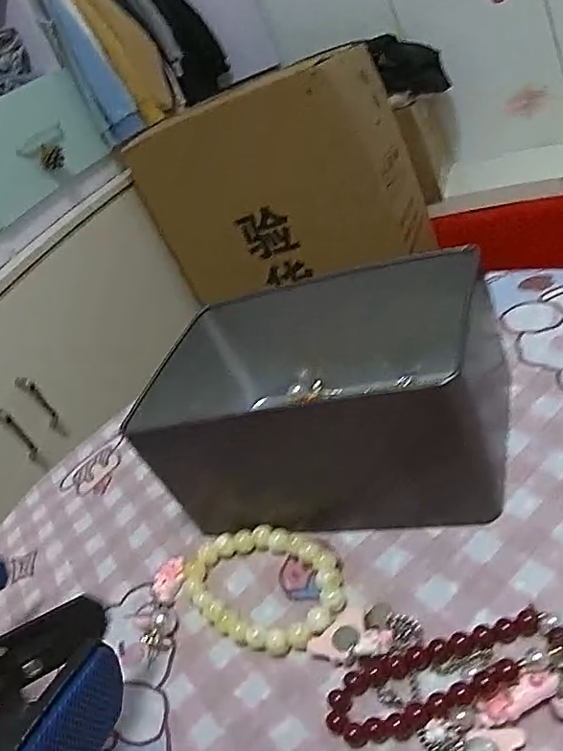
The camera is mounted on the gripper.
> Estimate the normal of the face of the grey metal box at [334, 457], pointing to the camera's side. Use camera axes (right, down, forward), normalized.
[-0.30, 0.62, -0.72]
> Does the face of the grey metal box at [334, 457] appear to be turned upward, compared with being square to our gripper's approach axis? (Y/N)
N
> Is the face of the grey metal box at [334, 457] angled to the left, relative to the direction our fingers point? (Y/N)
Y
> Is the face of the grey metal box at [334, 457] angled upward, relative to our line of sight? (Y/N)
N
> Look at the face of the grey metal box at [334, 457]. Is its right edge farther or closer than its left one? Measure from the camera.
closer
